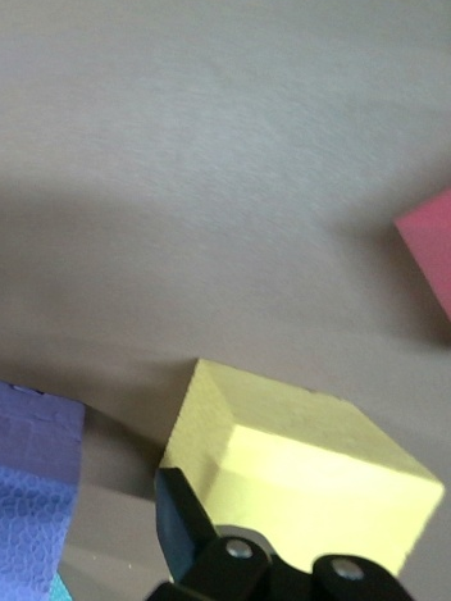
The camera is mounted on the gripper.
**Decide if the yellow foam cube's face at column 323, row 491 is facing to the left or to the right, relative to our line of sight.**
to the right

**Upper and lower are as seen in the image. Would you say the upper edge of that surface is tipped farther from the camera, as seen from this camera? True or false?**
false

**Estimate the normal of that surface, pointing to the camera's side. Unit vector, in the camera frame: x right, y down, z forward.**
(0.24, 0.19, -0.95)

